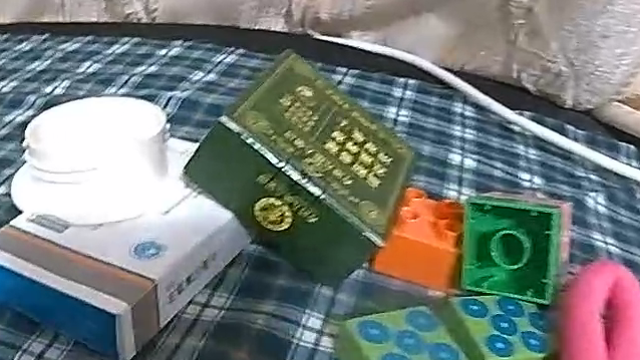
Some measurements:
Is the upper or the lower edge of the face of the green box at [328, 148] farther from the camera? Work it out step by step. Normal (right, down, forward): x=0.56, y=-0.59, z=-0.59
Result: the upper edge
